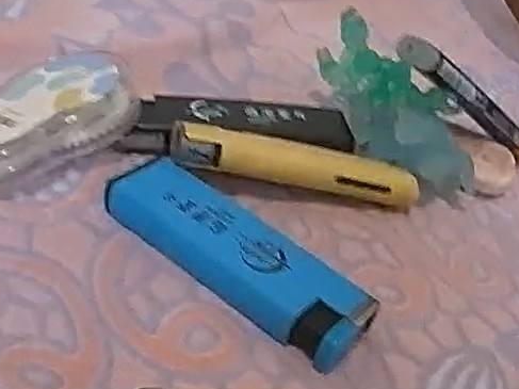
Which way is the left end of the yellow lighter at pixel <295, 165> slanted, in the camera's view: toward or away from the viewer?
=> Toward the viewer
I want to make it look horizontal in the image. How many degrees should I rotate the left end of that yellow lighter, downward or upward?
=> Turn it 12 degrees downward
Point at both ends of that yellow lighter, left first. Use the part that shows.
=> <170, 141> and <419, 193>
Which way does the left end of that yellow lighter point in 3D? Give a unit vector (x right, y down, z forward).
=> x=-0.95, y=-0.17, z=-0.26
